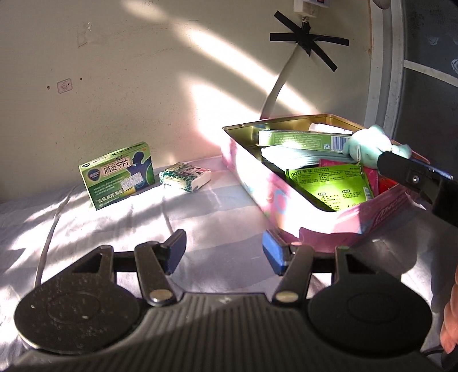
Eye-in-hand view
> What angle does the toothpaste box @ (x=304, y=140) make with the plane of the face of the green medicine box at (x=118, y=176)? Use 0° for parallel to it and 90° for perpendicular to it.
75°
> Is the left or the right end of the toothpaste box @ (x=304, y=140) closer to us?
The right end
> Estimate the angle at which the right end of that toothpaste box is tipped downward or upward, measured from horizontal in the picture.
6° downward
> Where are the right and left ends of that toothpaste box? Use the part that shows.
(x=349, y=146) and (x=258, y=136)
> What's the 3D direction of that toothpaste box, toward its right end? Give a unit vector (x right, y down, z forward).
(0.71, 0.20, -0.68)
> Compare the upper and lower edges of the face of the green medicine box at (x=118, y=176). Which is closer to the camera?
The upper edge
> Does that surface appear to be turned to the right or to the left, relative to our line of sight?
To the right
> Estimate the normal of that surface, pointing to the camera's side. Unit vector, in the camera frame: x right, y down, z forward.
(0.70, 0.43, -0.57)
